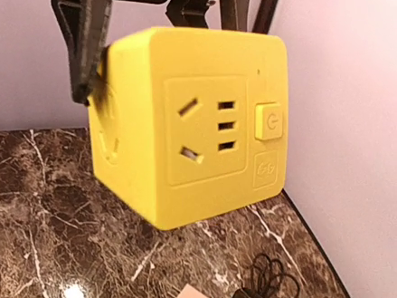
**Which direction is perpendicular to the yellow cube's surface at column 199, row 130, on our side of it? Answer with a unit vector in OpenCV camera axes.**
[0.58, 0.18, -0.79]

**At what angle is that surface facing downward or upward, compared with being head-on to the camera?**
9° downward.

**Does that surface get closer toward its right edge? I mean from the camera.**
No.

